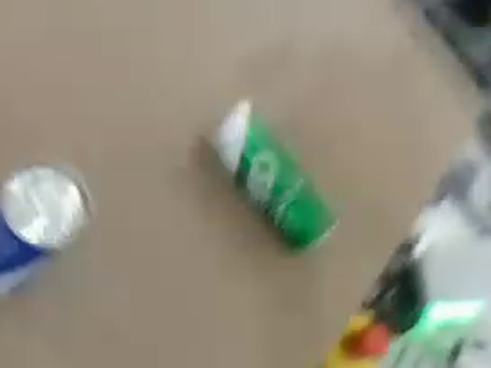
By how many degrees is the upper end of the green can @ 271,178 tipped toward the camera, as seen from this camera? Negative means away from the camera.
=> 6
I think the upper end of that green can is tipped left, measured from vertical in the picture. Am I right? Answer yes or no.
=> yes
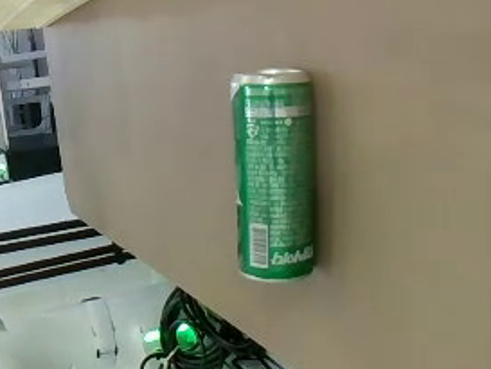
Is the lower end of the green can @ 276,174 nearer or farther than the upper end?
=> farther
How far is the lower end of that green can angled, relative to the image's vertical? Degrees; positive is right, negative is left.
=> 4
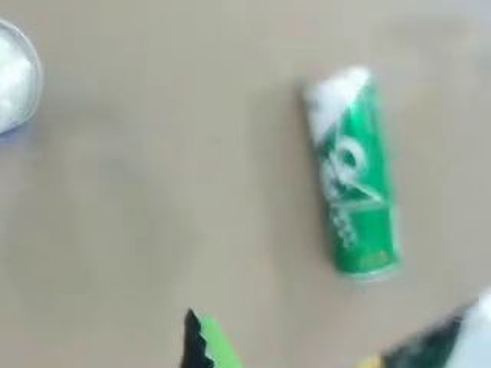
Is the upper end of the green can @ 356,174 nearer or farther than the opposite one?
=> nearer
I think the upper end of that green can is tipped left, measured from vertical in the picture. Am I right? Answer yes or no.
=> yes
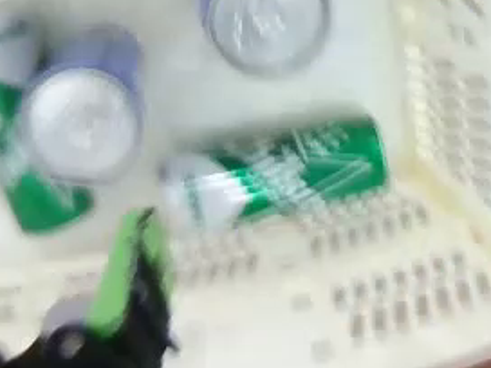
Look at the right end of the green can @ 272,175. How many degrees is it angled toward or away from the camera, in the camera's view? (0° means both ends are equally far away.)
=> 7° away
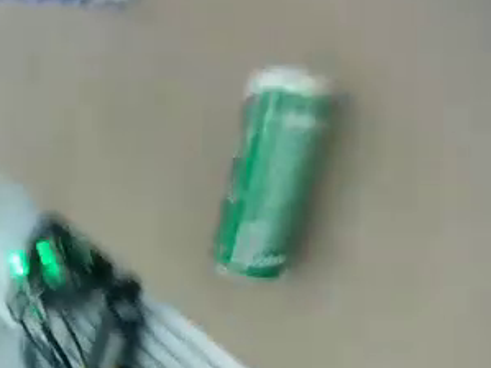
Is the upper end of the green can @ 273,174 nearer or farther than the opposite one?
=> nearer
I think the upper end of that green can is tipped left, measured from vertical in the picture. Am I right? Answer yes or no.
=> no
